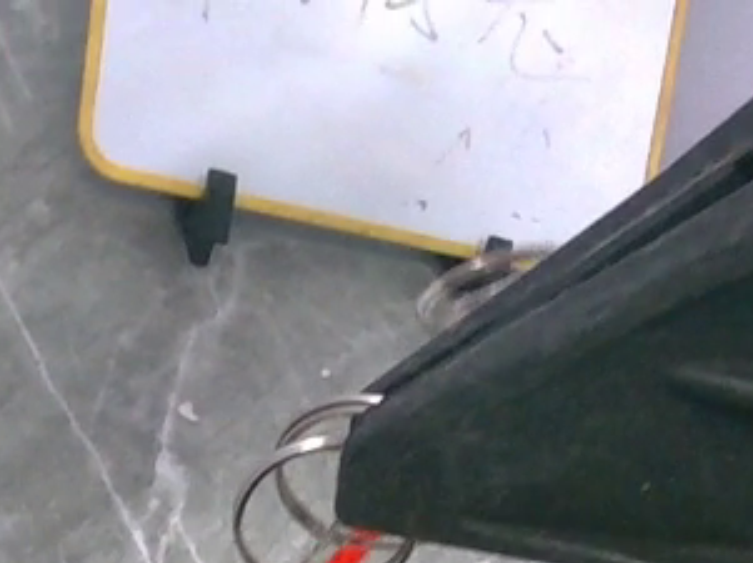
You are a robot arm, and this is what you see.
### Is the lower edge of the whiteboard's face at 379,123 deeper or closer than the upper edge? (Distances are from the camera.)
Closer

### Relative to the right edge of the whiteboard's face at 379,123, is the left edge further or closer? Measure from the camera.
Closer

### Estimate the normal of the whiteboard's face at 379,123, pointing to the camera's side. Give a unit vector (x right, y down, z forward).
[0.47, -0.14, -0.87]

